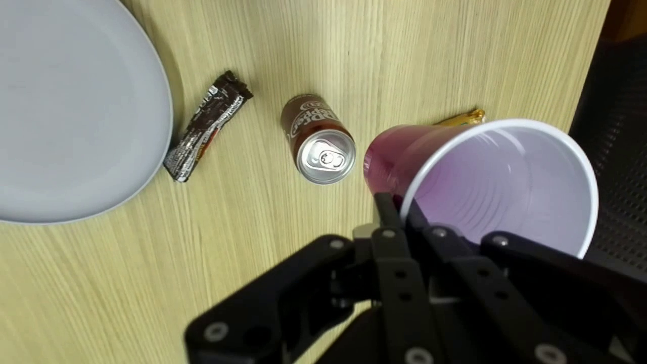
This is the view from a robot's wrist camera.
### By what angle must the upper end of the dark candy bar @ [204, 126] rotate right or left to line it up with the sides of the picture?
turn it left by 33°

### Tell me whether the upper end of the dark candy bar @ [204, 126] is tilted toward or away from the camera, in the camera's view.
toward the camera

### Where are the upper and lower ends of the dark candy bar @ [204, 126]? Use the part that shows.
[238, 76] and [170, 178]

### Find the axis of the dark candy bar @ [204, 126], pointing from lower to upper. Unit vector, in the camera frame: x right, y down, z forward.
[0.60, -0.78, -0.20]

